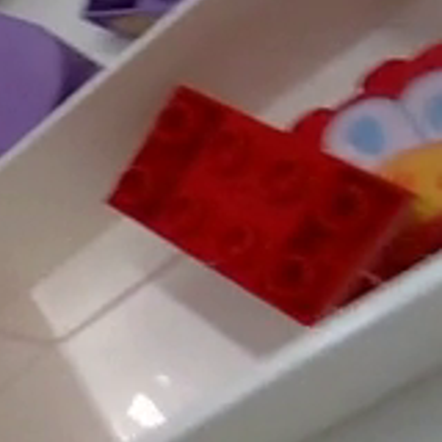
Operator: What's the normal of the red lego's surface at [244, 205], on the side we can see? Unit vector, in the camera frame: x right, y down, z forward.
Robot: [-0.48, -0.23, -0.84]
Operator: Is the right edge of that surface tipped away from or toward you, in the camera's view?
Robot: toward
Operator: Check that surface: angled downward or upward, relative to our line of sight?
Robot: up
